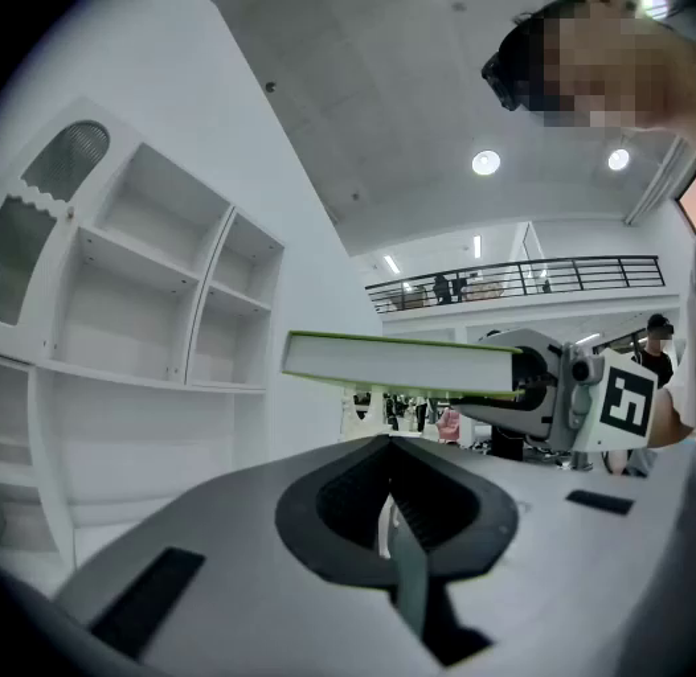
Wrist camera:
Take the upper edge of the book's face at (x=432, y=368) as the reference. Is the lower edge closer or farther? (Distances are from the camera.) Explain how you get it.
Normal (right, down, forward): [-0.20, -0.28, -0.94]
Result: Closer.
